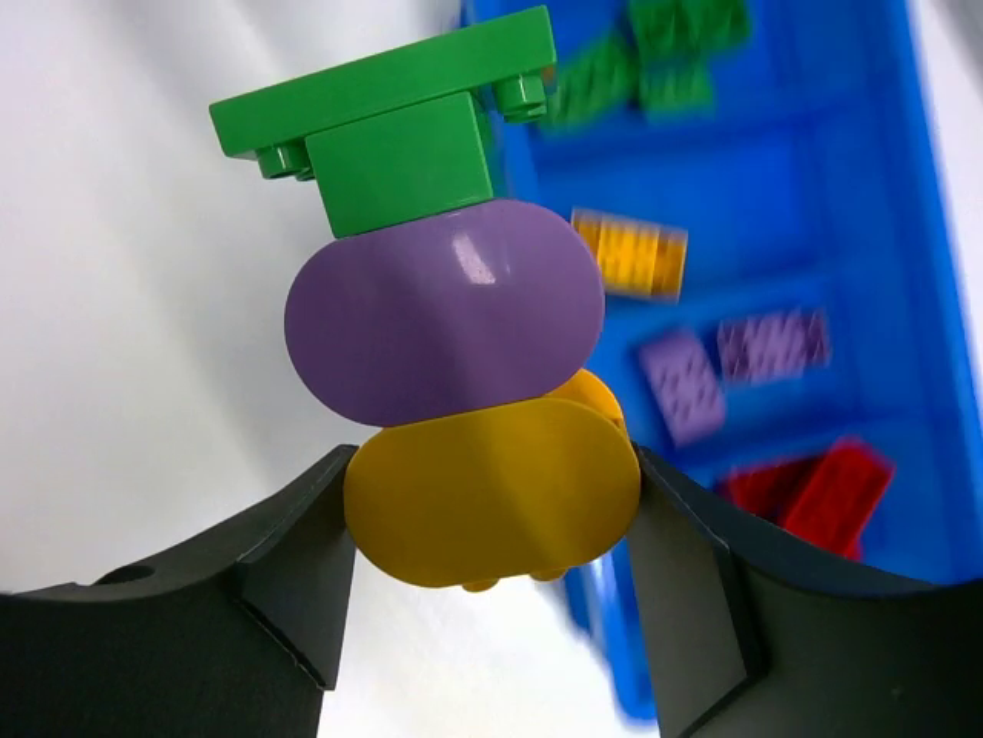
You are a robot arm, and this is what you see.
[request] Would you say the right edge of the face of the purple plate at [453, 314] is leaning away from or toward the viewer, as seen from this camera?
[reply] toward
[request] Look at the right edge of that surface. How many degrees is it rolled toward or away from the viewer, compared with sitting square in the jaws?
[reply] 4 degrees toward
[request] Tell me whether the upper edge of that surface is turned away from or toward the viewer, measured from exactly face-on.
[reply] toward
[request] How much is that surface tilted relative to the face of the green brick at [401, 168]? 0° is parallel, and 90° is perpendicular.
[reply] 1 degree
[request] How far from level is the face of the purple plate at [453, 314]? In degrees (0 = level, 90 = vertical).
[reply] 19 degrees
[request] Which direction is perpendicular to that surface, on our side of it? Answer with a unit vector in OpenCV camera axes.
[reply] (-0.09, 0.23, -0.97)
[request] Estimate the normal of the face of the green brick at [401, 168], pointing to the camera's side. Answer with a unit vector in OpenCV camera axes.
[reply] (-0.11, 0.23, -0.97)
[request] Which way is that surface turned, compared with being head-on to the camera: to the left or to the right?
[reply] left
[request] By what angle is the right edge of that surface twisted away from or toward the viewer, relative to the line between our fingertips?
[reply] 6 degrees toward
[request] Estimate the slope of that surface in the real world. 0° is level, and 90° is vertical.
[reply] 19 degrees
